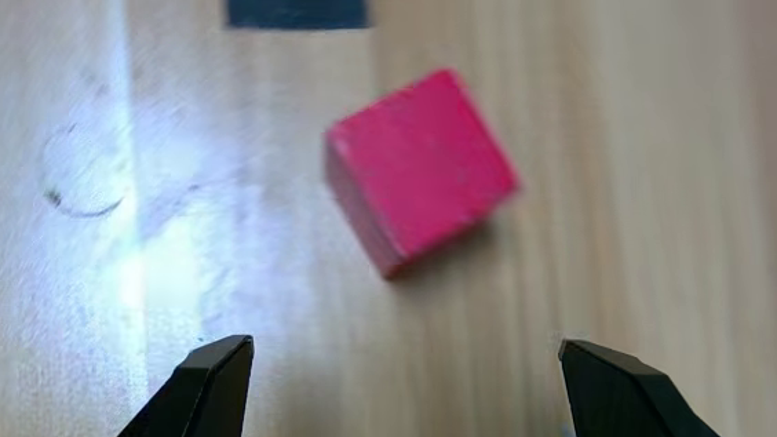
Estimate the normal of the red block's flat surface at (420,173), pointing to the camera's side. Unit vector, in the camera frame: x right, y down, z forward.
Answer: x=0.12, y=-0.27, z=-0.96
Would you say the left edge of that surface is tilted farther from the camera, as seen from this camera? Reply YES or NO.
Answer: NO
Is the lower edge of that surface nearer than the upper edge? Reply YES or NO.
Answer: YES
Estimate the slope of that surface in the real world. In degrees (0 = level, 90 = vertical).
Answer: 2 degrees.
